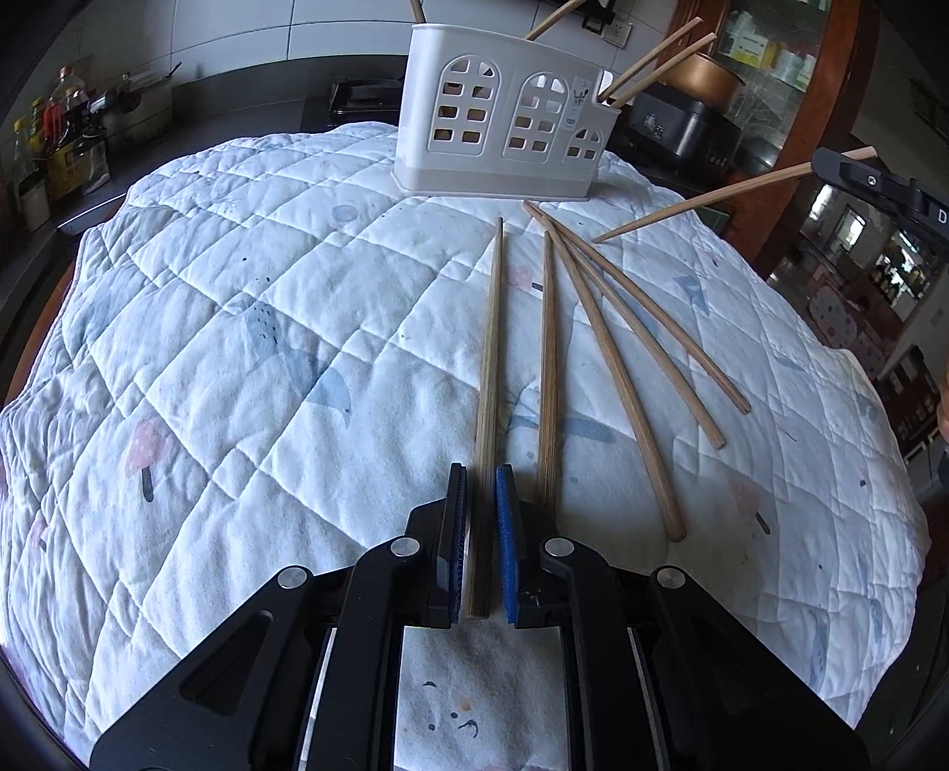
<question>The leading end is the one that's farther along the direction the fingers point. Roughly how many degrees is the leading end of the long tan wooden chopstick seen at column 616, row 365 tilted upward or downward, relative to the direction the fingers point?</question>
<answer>upward by 38 deg</answer>
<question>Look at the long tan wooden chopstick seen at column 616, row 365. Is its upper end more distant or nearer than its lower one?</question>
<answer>more distant</answer>
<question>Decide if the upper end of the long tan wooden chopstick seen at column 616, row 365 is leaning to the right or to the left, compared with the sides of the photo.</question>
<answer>to the left</answer>
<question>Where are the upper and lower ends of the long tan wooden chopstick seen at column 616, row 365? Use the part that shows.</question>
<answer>column 532, row 197 and column 677, row 541</answer>
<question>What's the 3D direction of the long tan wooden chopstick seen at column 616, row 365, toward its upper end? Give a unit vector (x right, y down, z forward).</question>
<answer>x=-0.11, y=-0.80, z=0.58</answer>
